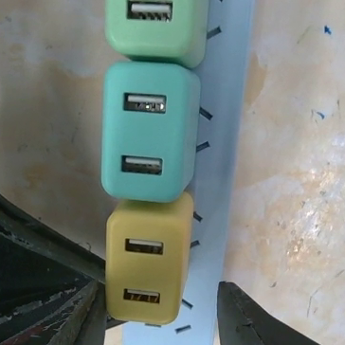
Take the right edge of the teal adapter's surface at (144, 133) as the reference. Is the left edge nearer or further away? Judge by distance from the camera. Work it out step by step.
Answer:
Normal (right, down, forward): x=-0.10, y=0.17, z=-0.98
Result: Further away.
